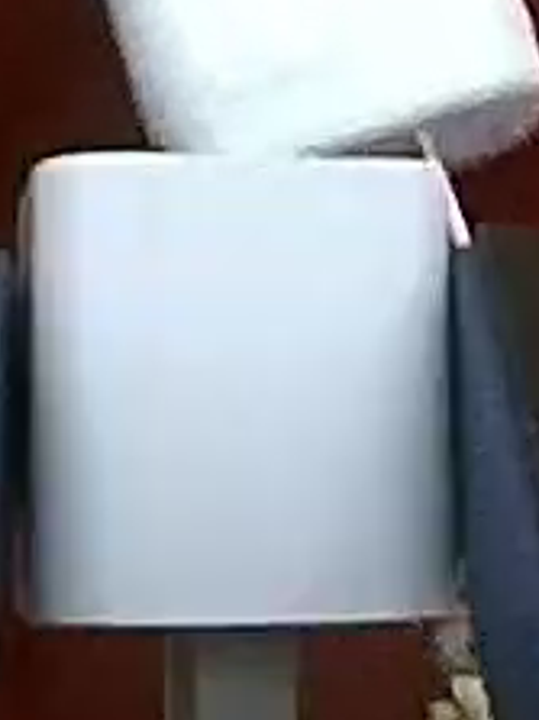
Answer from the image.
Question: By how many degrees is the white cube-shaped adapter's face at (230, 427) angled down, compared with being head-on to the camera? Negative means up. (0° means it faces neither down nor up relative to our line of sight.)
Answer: 5

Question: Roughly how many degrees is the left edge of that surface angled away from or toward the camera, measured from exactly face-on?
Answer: 2° toward

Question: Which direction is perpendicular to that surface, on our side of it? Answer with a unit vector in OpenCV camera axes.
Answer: x=0.05, y=0.05, z=-1.00

